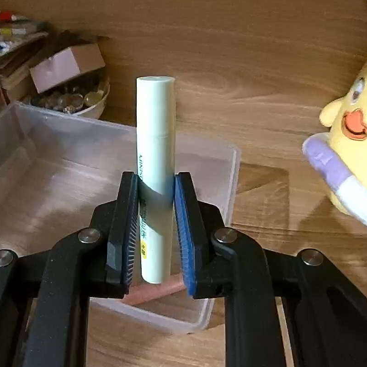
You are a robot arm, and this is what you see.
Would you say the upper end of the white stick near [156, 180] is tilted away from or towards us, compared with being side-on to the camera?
Towards.
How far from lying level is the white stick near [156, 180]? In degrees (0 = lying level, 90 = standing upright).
66°.
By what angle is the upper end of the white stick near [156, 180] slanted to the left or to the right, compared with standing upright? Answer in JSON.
{"direction": "right", "degrees": 2}
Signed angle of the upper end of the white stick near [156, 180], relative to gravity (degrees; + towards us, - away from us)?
-24
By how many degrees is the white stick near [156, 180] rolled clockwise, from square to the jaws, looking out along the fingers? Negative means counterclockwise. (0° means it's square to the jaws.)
-1
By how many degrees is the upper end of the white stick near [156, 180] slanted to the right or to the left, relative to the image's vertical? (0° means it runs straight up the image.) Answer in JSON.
{"direction": "none", "degrees": 0}
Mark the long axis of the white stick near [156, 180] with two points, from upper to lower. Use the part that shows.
[156, 76] and [156, 283]
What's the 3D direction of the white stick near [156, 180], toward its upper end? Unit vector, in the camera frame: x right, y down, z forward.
[0.03, -0.89, -0.46]
